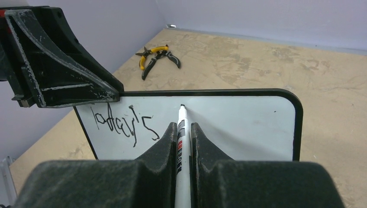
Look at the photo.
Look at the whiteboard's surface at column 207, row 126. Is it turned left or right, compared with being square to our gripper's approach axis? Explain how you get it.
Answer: Normal (right, down, forward): x=-0.42, y=0.40, z=-0.82
Fingers: x=0.01, y=-0.72, z=0.70
Result: Left
